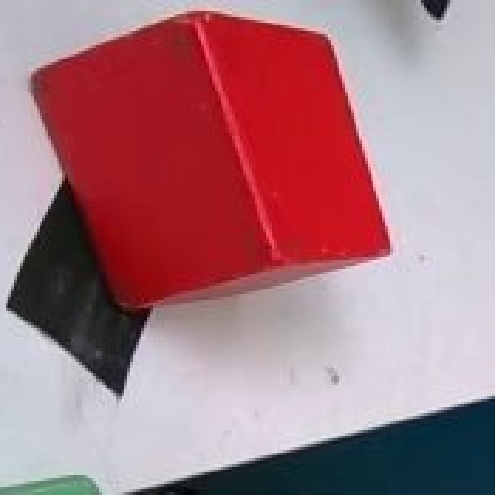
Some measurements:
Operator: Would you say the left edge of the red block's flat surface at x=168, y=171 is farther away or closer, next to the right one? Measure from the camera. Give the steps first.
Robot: Normal (right, down, forward): (-0.61, 0.14, -0.78)
Result: farther away
